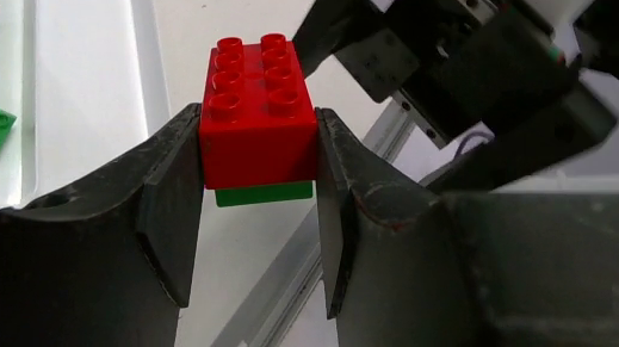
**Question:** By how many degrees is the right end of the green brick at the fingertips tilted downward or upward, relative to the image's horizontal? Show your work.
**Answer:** Ends: right (312, 189); left (215, 199)
Result: 6 deg upward

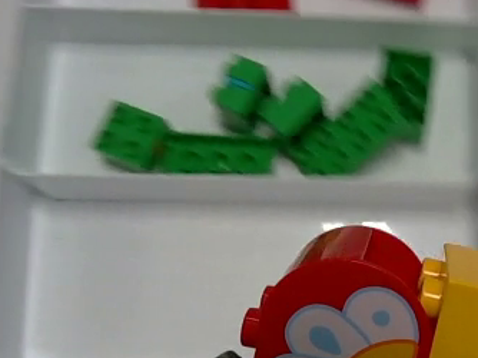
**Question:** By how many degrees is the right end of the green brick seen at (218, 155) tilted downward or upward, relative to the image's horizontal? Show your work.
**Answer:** Ends: right (277, 158); left (157, 152)
Result: 3 deg downward

